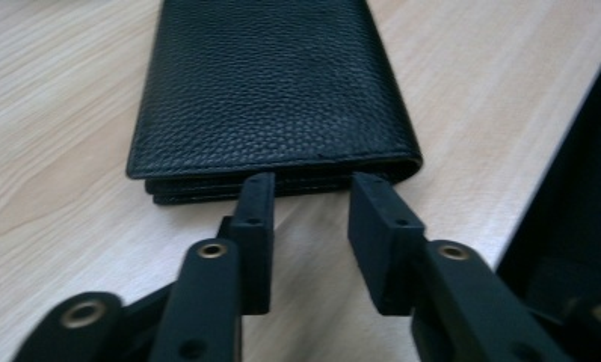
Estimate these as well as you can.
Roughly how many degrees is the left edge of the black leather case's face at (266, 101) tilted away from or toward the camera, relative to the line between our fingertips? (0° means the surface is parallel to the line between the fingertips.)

away by 1 deg

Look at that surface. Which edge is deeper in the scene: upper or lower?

upper

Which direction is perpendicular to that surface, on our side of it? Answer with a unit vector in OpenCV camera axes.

(0.03, -0.50, -0.87)

